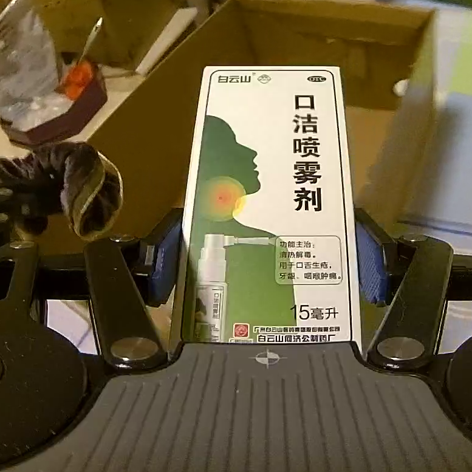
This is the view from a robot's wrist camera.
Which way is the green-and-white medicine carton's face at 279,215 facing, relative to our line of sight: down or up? up
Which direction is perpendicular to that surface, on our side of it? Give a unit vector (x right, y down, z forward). x=-0.10, y=-0.40, z=-0.91
